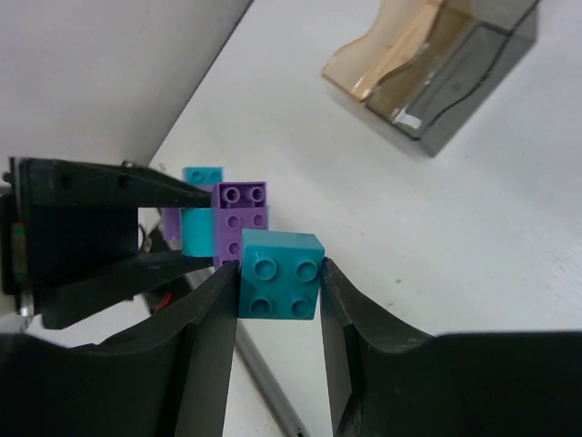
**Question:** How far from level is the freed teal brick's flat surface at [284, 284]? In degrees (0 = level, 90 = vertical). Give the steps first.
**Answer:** Normal (right, down, forward): x=0.15, y=0.19, z=-0.97
Up: x=-0.58, y=-0.18, z=-0.79
Result: 50 deg

